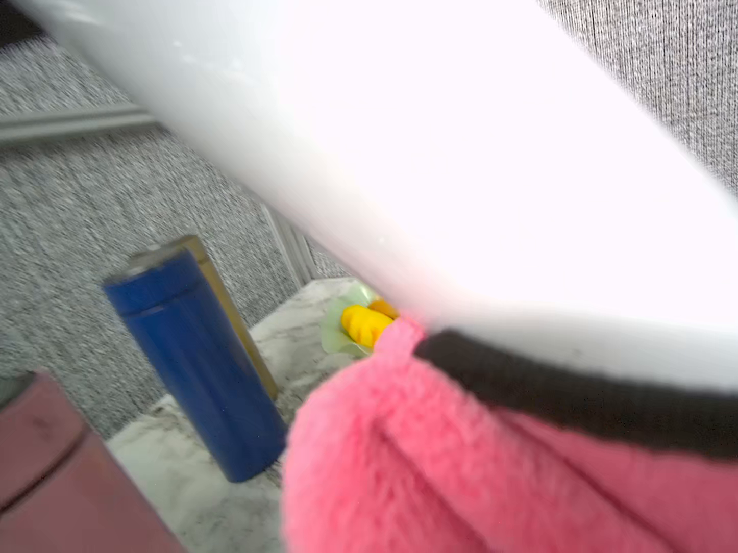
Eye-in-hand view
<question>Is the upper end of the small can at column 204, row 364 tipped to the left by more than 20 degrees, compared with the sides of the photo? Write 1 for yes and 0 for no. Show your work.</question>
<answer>Ends: upper column 140, row 254; lower column 264, row 469
Result: 1</answer>
